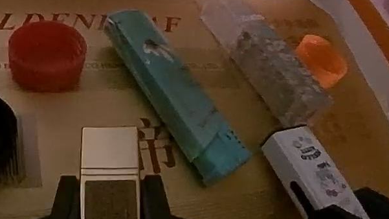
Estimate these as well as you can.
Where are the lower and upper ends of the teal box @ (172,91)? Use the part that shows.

(227,174) and (115,10)

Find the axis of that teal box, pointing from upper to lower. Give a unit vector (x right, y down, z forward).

(0.55, 0.79, -0.27)

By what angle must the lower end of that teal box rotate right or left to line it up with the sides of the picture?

Turn it 34 deg left

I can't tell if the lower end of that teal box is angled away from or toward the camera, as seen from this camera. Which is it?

Toward

